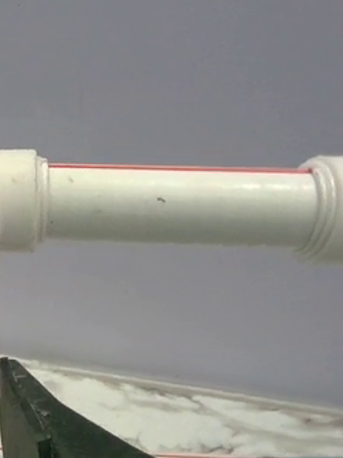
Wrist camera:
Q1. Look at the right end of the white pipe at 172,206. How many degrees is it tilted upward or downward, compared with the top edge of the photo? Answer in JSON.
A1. {"direction": "down", "degrees": 1}

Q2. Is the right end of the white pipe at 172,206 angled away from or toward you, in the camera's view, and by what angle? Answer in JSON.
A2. {"direction": "away", "degrees": 17}

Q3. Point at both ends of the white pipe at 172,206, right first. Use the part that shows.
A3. 318,208 and 48,204

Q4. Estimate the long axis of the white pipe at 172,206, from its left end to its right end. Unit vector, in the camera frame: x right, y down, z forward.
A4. [0.96, 0.04, 0.29]

